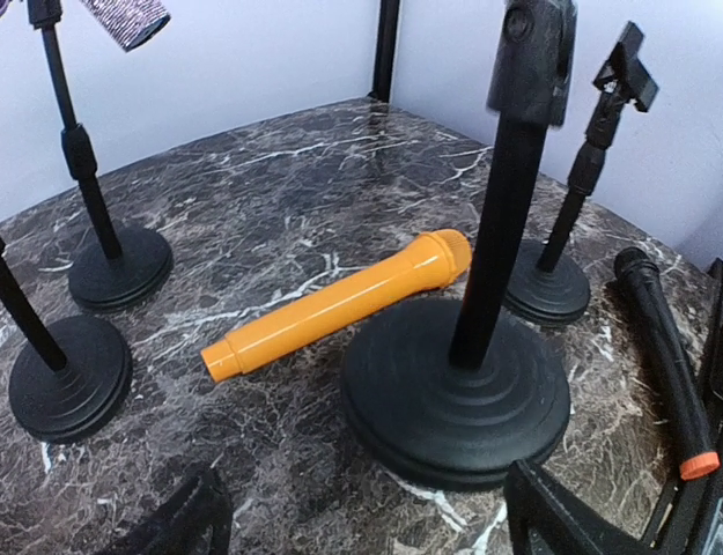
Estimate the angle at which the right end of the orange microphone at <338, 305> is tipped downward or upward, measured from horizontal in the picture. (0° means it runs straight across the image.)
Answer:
25 deg up
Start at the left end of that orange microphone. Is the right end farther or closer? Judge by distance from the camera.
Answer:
farther
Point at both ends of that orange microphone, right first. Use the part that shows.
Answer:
<469, 243> and <207, 367>
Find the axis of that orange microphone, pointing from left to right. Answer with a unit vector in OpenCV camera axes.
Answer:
(0.84, -0.38, 0.39)
